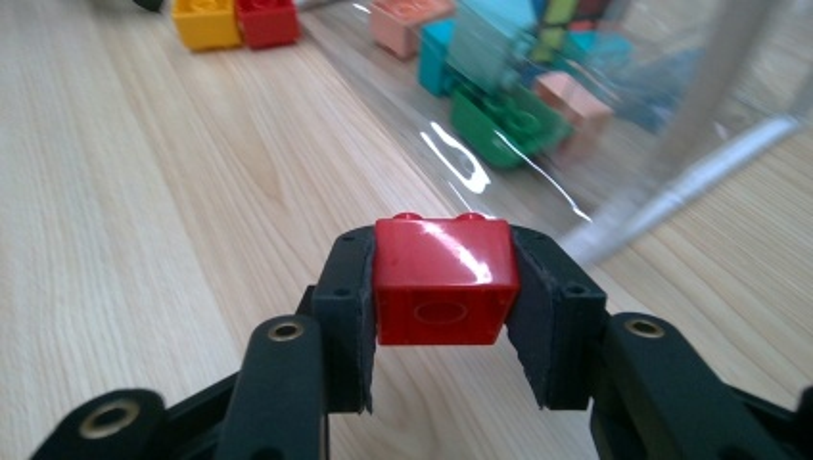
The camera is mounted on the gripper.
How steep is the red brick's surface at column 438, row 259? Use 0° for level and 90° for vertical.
5 degrees
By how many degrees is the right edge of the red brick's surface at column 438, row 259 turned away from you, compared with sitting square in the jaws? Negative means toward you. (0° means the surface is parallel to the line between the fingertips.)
2
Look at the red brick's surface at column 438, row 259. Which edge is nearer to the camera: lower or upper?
Lower
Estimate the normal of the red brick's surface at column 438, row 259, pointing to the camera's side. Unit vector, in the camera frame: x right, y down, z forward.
x=0.04, y=-0.65, z=-0.76
